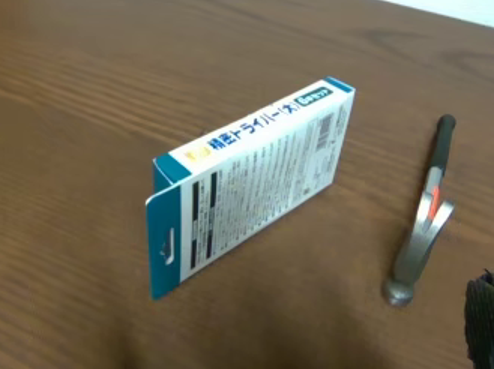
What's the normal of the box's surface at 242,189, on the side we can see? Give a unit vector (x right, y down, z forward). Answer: x=0.68, y=0.55, z=-0.49
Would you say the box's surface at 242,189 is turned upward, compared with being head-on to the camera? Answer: no
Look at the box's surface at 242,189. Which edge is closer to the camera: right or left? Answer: the left edge
